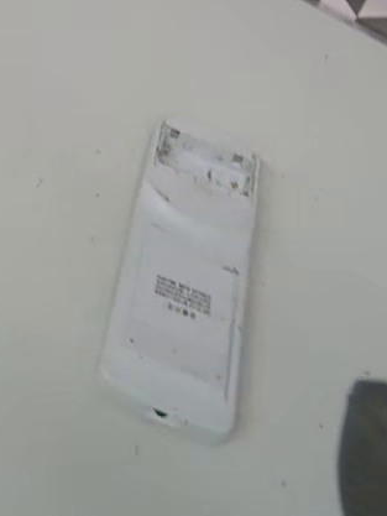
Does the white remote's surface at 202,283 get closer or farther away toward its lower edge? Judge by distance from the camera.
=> Closer.
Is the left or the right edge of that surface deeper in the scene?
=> Right.
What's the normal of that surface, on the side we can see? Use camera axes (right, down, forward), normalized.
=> (0.40, -0.54, -0.74)
